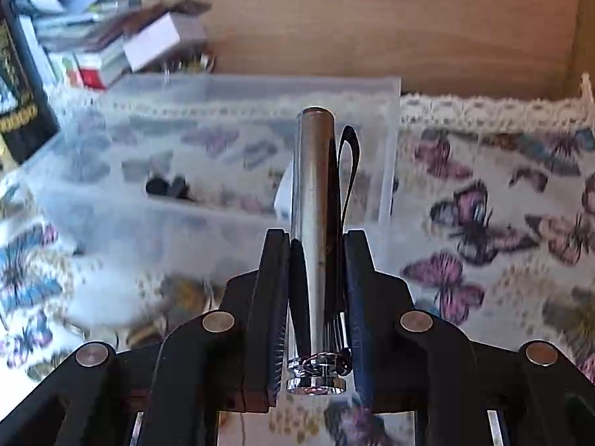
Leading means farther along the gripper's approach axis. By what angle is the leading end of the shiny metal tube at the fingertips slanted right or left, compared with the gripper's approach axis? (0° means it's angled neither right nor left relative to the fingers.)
0°.
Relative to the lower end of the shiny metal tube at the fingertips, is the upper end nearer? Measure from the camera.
No.
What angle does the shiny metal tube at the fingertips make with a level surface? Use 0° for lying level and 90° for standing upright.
14°.
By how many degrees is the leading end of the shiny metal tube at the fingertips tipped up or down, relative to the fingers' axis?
35° up.
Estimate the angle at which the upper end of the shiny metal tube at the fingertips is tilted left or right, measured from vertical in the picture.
1° left.
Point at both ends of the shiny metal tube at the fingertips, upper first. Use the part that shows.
column 315, row 108 and column 319, row 394
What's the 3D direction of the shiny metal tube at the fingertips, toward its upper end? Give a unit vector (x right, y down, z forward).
x=0.01, y=-0.87, z=0.49
